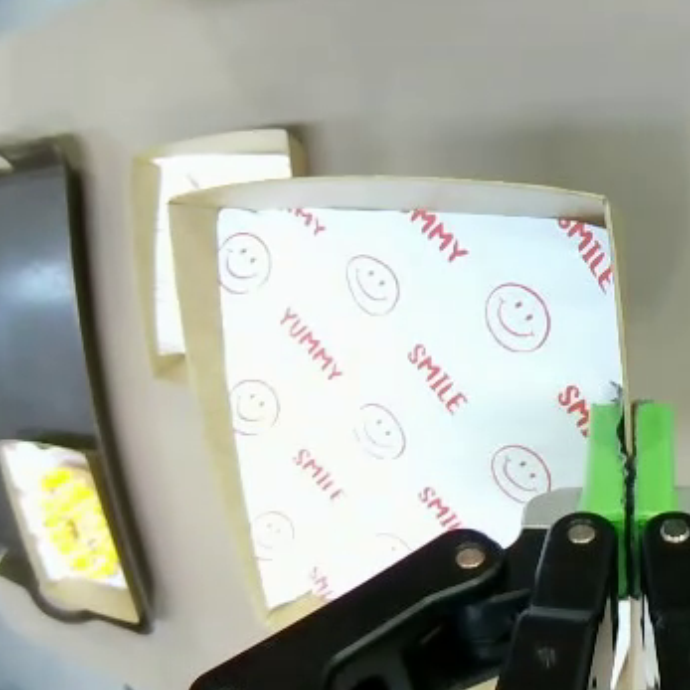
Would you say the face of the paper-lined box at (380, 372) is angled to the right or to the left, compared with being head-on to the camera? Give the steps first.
Normal (right, down, forward): [-0.52, 0.27, -0.81]
Result: Left

